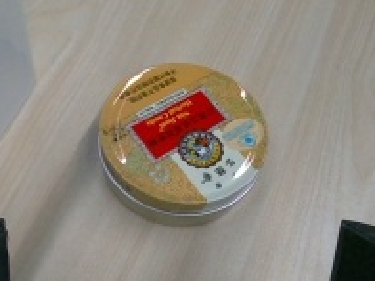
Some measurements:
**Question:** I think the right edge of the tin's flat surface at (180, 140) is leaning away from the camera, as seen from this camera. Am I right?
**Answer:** yes

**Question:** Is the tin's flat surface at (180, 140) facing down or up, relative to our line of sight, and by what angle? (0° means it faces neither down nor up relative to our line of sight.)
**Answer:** 34 deg up

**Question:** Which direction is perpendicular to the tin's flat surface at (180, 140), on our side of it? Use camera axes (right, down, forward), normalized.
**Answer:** x=0.14, y=-0.56, z=-0.82

